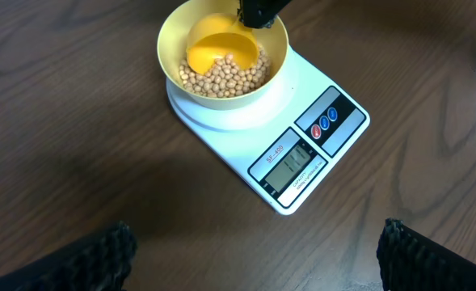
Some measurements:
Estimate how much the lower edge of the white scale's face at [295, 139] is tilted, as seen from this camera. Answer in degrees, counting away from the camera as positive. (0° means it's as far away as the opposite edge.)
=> -19
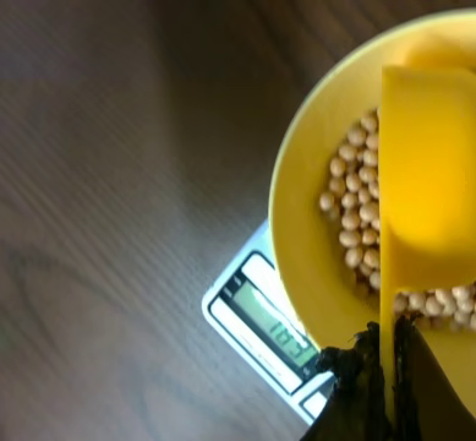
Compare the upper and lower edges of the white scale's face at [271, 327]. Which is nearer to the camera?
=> Upper.
